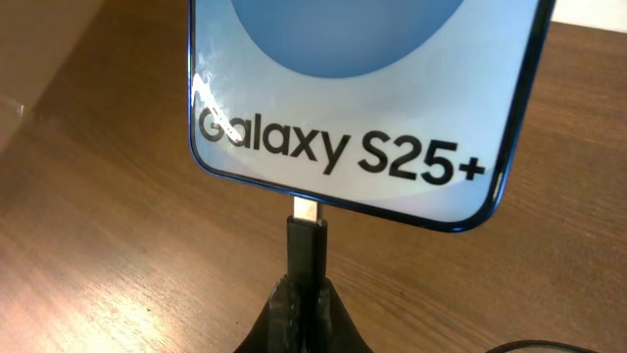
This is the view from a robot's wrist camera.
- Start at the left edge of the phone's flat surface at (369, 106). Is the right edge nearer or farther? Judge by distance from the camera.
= nearer
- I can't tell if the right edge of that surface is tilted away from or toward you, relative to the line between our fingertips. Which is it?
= toward me
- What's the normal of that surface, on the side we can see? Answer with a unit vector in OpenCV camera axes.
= (-0.36, 0.20, -0.91)
